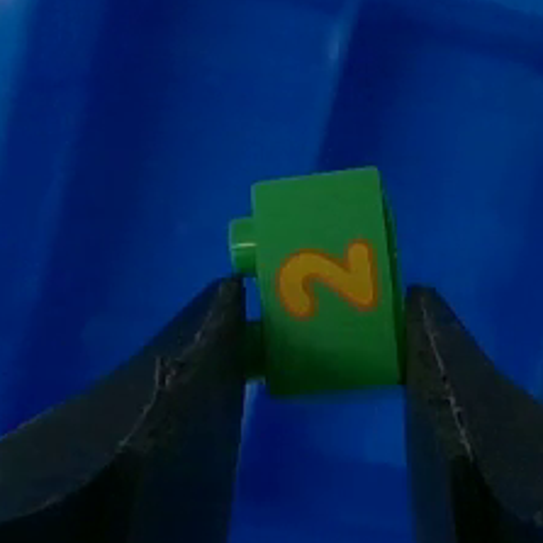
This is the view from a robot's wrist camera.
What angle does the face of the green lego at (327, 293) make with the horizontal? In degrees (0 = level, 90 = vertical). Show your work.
Normal (right, down, forward): x=-0.12, y=-0.04, z=-0.99
Up: x=-0.02, y=0.16, z=-0.99
Result: 13 degrees.
